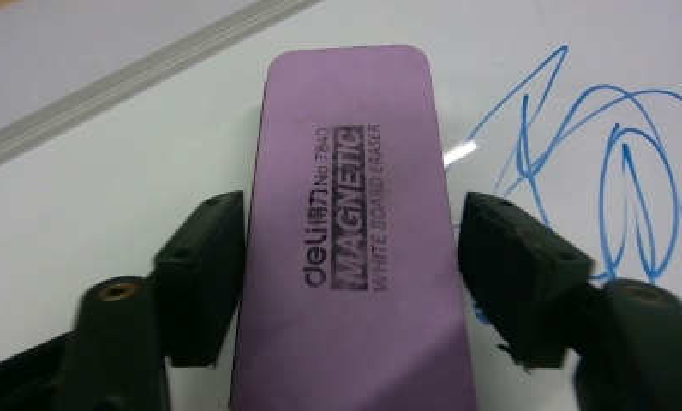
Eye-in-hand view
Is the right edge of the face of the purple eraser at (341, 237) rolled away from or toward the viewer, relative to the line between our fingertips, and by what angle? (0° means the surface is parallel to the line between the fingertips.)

toward the viewer by 4°

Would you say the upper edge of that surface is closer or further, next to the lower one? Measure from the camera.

further

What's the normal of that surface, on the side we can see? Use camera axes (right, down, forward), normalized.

(-0.01, -0.42, -0.91)

